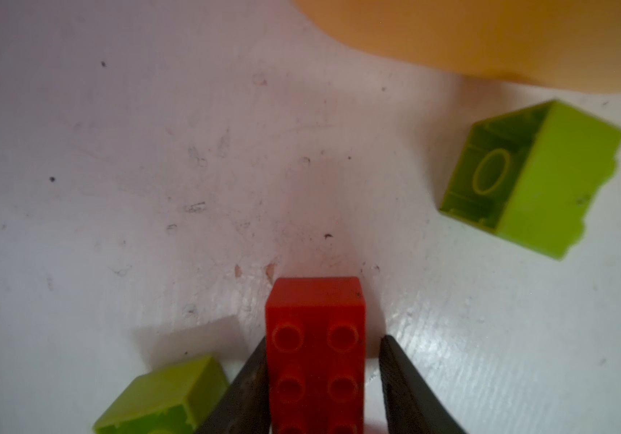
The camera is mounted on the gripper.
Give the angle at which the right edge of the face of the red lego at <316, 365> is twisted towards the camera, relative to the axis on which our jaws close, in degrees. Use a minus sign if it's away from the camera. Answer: 0
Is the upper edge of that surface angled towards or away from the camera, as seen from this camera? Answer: towards the camera
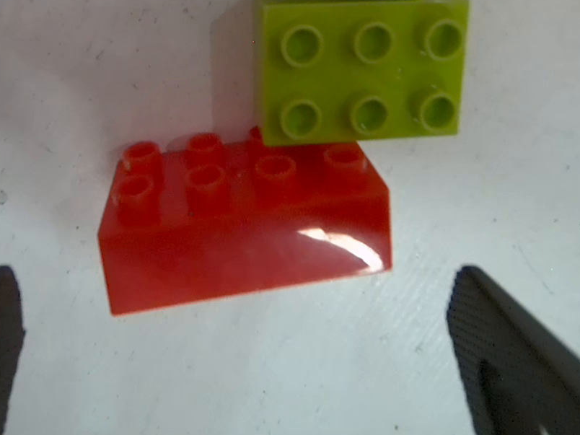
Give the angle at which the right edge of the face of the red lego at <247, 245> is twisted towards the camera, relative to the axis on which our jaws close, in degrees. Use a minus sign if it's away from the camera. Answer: -5
